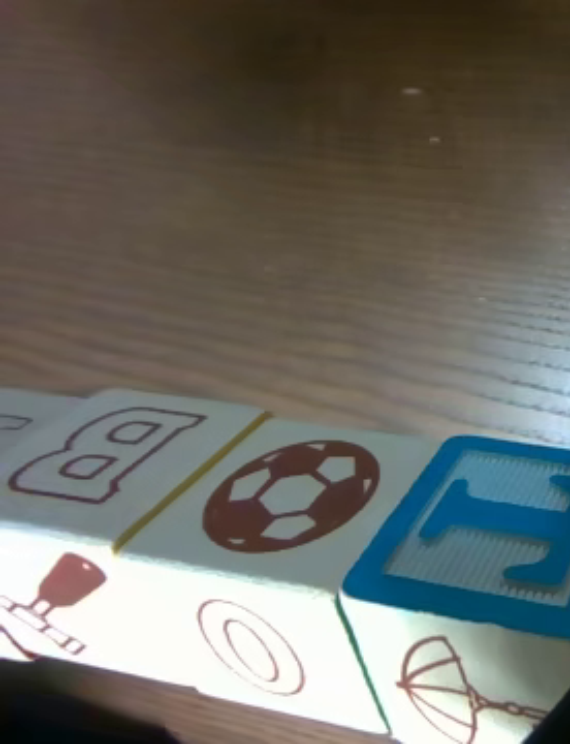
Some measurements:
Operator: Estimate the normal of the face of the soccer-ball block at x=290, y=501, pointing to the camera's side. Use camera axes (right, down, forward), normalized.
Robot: [-0.32, -0.83, -0.45]
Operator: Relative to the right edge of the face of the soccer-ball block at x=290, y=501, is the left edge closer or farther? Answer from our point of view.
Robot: Farther
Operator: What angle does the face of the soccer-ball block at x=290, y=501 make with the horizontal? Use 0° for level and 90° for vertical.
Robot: 72°
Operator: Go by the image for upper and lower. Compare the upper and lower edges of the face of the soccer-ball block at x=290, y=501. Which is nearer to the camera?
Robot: The lower edge
